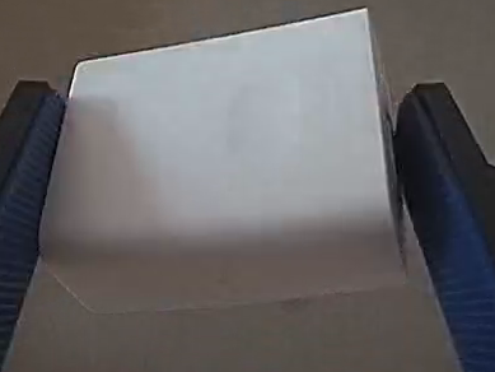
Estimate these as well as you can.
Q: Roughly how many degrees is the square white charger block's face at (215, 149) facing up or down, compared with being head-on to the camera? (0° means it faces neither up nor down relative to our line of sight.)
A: Up by 31 degrees
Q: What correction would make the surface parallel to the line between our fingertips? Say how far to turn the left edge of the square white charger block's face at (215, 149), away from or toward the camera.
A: Turn it toward the camera by 12 degrees
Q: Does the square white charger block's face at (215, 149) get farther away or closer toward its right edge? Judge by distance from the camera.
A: Closer
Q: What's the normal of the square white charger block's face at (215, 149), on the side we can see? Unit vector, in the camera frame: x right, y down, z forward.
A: x=-0.18, y=-0.47, z=-0.87
